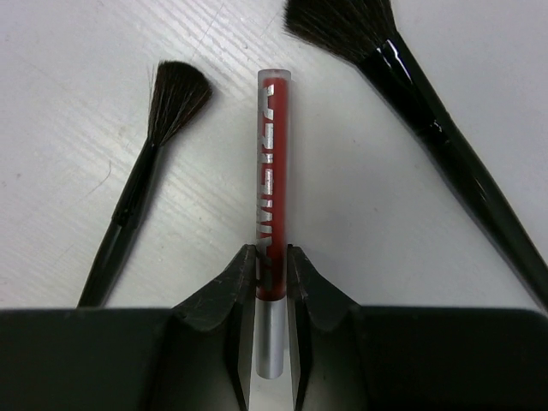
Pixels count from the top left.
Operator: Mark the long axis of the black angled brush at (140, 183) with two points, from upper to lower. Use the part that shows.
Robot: (189, 65) and (90, 309)
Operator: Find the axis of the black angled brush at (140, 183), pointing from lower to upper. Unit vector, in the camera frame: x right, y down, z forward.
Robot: (0.46, -0.84, -0.28)
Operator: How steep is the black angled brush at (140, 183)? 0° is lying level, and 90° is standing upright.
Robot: 3°
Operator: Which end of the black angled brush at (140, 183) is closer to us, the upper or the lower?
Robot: upper
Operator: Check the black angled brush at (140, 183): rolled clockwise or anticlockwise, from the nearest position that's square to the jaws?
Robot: clockwise
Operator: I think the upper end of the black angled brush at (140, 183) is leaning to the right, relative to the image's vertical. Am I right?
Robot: yep
